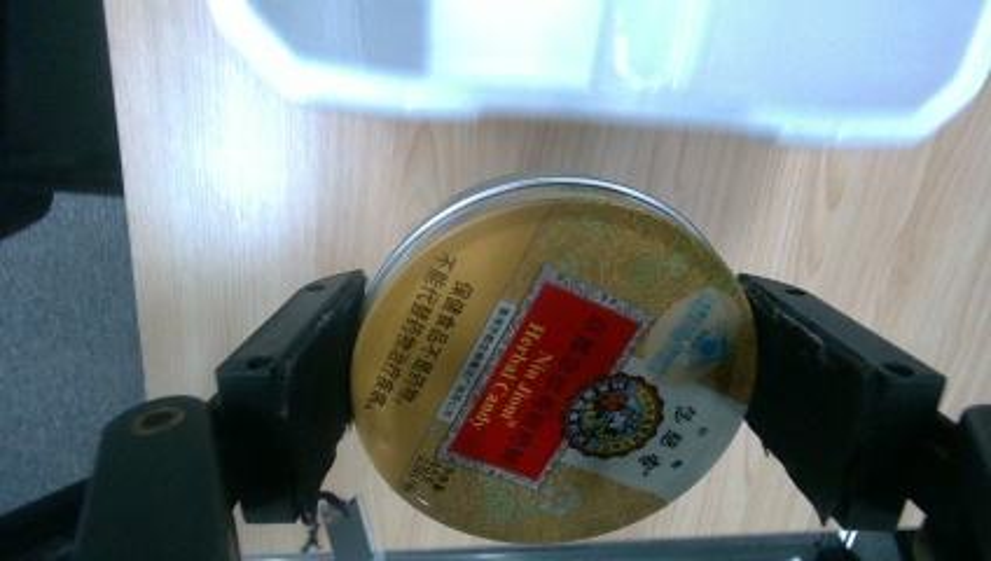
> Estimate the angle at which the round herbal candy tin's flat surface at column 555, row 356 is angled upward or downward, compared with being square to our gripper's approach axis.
1 degree down
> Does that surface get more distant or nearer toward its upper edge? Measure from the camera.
nearer
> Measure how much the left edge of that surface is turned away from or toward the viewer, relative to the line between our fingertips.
2 degrees toward
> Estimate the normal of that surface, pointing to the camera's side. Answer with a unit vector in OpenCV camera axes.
(0.04, 0.33, -0.94)
